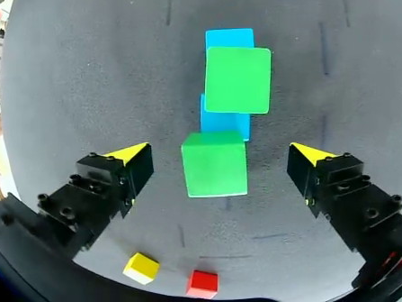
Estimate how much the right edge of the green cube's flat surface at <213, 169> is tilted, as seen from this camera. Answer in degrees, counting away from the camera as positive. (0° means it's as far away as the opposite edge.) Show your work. Normal (right, down, forward): (-0.13, 0.32, -0.94)
Result: -4
